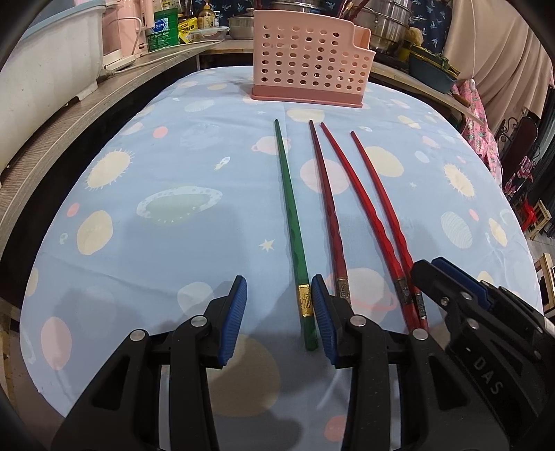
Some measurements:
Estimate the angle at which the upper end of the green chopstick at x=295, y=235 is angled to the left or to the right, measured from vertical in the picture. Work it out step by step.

Ends: upper x=275, y=119; lower x=311, y=350
Result: left by 9°

